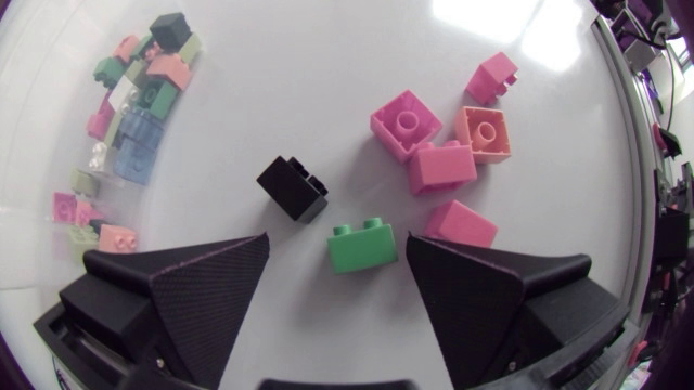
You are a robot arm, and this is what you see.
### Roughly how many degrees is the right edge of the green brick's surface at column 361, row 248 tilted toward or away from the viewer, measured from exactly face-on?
0 degrees.

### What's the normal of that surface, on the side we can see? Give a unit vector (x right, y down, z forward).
x=-0.06, y=-0.18, z=-0.98

